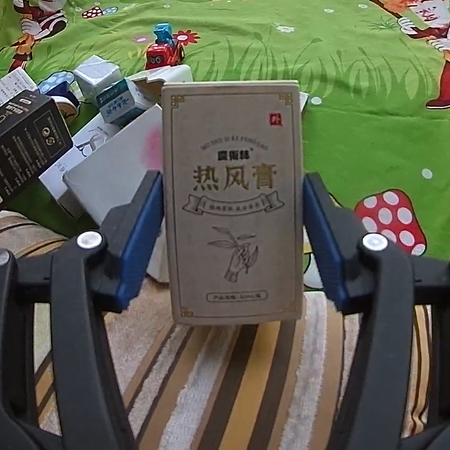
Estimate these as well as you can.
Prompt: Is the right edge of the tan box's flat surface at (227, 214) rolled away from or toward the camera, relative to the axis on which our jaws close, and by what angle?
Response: 0 deg

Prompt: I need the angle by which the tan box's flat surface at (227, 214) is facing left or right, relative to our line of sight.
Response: left by 1 deg

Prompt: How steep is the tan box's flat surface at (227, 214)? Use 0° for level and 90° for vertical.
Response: 37 deg

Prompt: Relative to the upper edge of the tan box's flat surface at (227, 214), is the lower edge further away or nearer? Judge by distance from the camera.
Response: further away

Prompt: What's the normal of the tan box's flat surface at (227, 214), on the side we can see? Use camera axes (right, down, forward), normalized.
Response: (-0.03, 0.24, -0.97)

